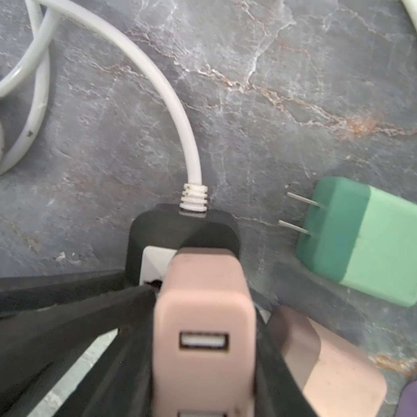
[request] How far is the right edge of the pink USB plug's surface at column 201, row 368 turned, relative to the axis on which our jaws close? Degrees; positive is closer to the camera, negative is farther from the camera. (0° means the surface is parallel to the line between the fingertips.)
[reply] 2
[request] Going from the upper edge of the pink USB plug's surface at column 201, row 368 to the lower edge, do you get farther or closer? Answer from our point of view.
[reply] Farther
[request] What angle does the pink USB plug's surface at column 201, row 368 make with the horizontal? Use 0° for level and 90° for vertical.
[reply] 4°
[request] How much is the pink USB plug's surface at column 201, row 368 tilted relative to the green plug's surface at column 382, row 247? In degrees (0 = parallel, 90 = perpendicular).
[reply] 2°
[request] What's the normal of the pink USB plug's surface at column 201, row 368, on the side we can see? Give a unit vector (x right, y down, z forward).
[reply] x=0.01, y=0.09, z=-1.00
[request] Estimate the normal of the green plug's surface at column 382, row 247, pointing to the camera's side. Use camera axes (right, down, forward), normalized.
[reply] x=-0.01, y=0.11, z=-0.99
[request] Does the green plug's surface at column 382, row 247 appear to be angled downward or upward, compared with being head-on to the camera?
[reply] Downward
